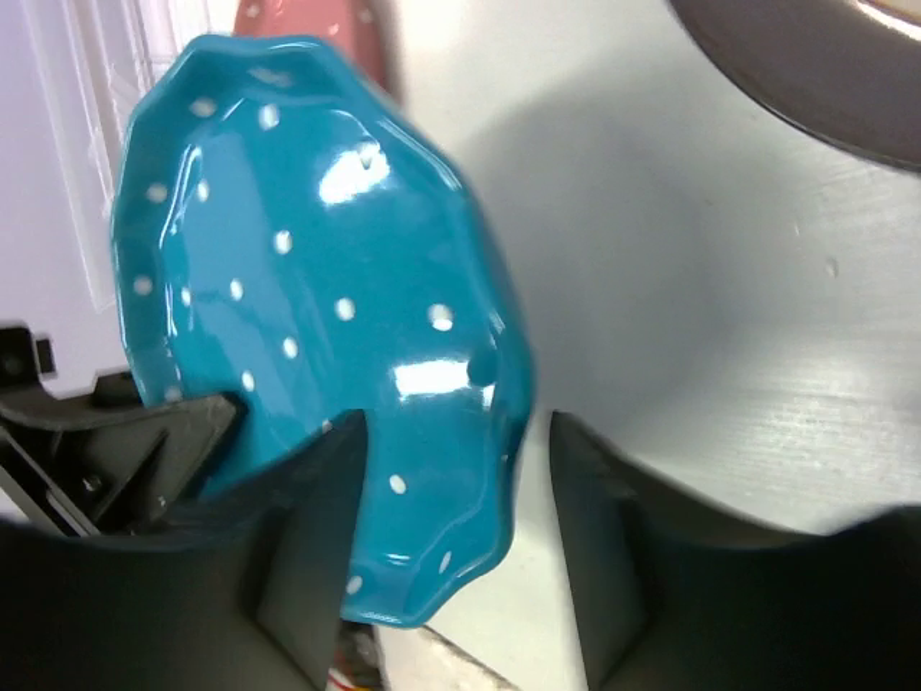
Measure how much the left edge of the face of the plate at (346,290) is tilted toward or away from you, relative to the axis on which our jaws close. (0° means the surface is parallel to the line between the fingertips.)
37 degrees away
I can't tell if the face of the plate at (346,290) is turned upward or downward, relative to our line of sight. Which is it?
down
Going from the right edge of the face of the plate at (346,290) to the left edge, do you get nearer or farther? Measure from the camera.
farther
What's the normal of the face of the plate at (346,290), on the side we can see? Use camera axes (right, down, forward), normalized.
(-0.60, 0.24, -0.76)
